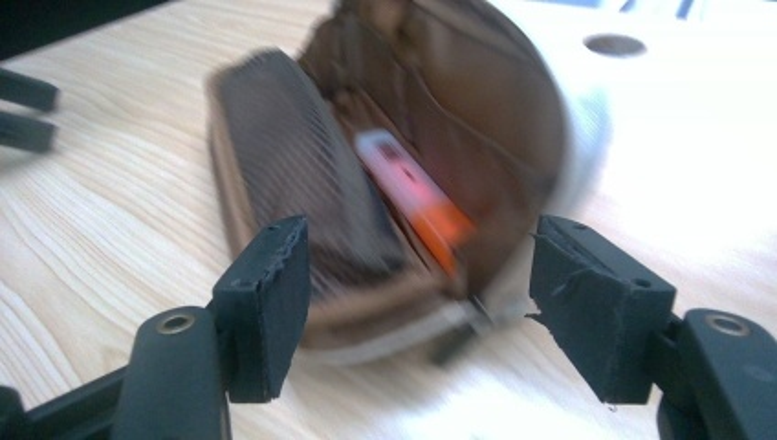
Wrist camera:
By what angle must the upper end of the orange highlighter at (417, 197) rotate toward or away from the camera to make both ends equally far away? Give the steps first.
Ends: upper (366, 128); lower (468, 265)
Axis, lower to upper (right, down, forward): [-0.39, -0.63, 0.68]
Result: Turn it toward the camera by 45°.
